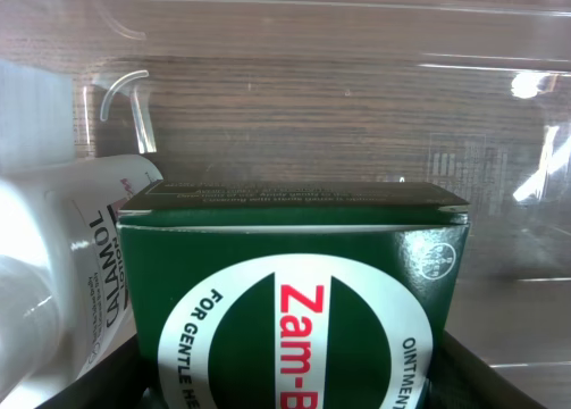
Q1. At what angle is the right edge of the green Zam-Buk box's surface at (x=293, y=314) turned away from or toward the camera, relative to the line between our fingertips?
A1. 2 degrees away from the camera

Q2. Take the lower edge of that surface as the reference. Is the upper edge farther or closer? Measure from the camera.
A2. closer

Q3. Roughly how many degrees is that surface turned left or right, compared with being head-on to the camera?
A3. 2 degrees right

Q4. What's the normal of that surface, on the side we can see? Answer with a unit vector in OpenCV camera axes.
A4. [0.01, 0.32, -0.95]

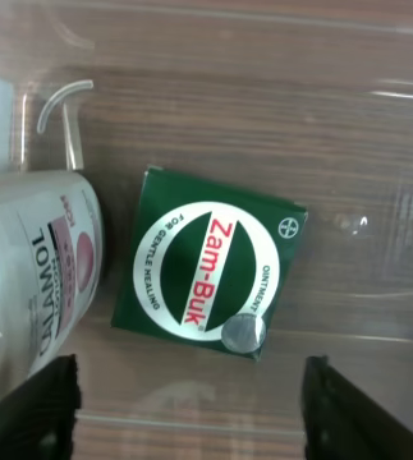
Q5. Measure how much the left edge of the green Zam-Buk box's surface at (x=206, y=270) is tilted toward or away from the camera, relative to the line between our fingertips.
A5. 0 degrees

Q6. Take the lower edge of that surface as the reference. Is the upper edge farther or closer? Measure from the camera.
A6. closer

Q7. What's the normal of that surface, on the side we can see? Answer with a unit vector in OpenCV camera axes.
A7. [0.02, 0.22, -0.98]

